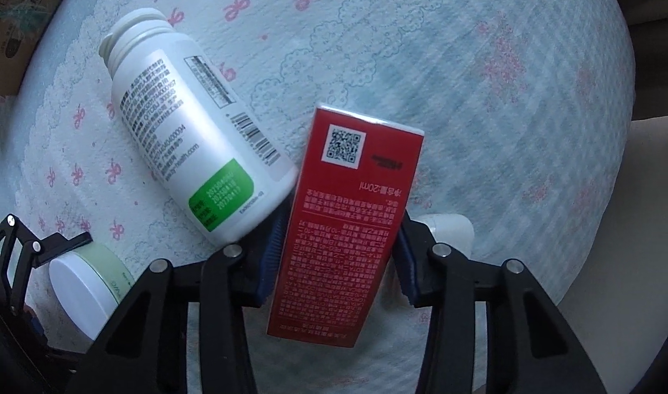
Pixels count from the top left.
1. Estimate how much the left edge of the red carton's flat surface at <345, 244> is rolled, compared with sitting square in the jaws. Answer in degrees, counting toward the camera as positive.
0
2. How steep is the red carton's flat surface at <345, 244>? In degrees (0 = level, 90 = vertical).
6°.
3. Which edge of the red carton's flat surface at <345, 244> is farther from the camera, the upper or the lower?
The lower edge.
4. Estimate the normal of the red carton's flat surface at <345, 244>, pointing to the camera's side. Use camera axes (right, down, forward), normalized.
x=0.00, y=0.25, z=-0.97
